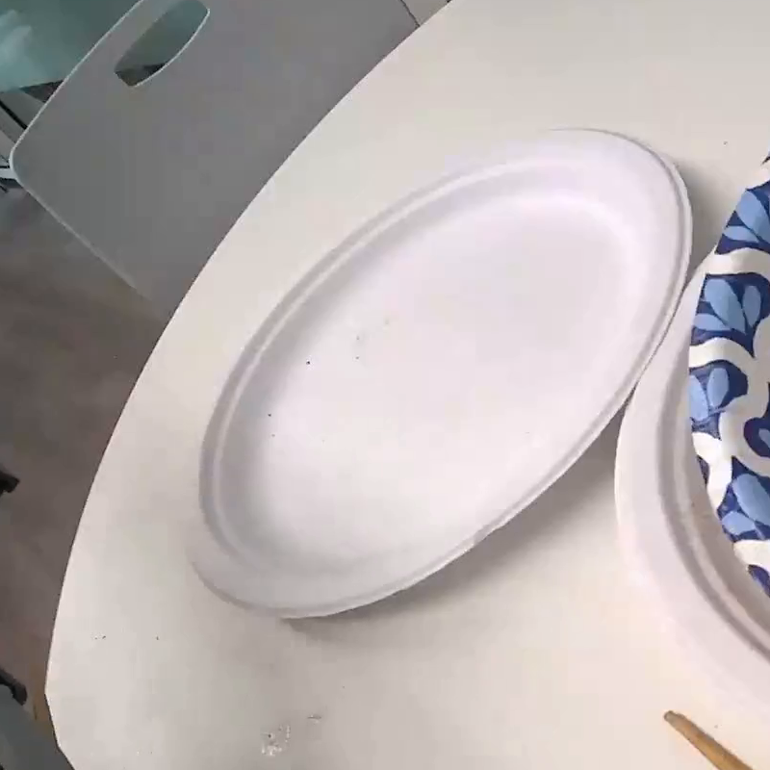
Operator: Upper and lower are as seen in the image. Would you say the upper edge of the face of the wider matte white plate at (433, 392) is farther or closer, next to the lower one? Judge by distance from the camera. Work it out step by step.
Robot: Normal (right, down, forward): x=-0.61, y=-0.61, z=-0.51
Result: Farther
